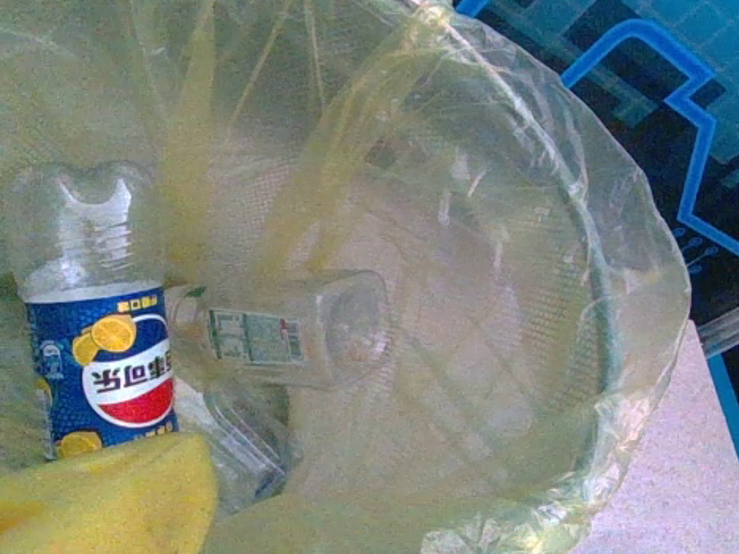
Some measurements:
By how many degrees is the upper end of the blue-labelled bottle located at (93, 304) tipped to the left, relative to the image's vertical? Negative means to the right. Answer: 8
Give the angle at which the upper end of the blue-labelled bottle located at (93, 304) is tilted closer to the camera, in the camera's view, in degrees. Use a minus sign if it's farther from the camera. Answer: 4
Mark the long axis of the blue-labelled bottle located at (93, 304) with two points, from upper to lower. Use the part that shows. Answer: (72, 163) and (114, 445)
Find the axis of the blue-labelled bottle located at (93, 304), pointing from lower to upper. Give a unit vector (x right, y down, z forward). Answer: [-0.12, -0.99, -0.08]
